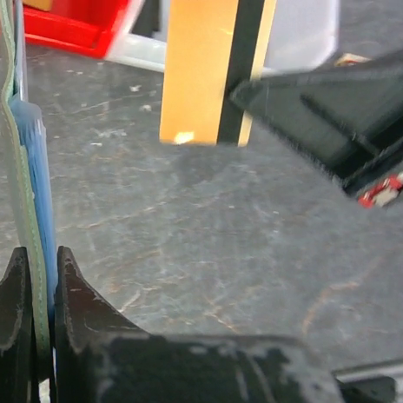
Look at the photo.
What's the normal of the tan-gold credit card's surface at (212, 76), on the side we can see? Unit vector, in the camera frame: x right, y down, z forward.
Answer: x=0.11, y=0.42, z=-0.90
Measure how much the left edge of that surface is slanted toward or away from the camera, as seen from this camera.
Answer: toward the camera by 8 degrees
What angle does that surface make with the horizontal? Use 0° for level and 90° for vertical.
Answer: 41 degrees
